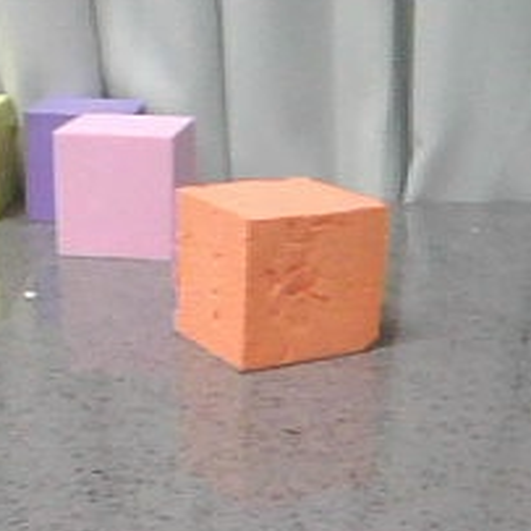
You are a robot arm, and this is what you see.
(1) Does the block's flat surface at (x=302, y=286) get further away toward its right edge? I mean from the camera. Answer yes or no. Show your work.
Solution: Normal (right, down, forward): (0.49, 0.27, -0.83)
Result: Yes.
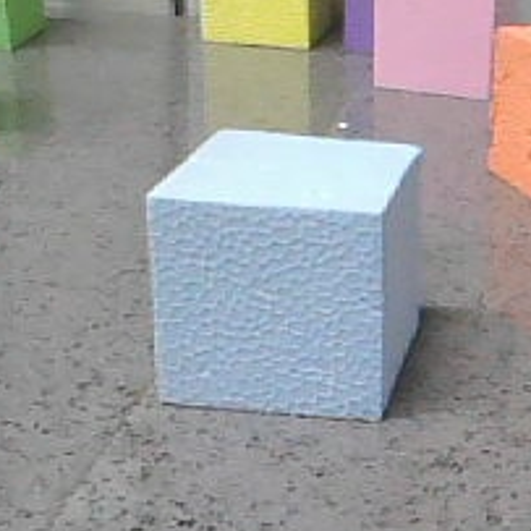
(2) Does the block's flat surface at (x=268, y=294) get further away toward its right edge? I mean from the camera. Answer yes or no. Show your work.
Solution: Normal (right, down, forward): (-0.26, 0.38, -0.89)
Result: No.
